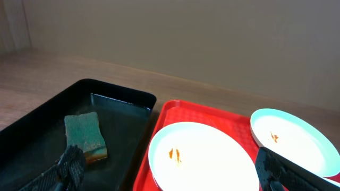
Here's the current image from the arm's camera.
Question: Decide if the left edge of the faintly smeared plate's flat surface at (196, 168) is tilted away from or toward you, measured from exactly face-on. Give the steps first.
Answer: Normal (right, down, forward): [0.20, -0.84, -0.51]
Result: Toward

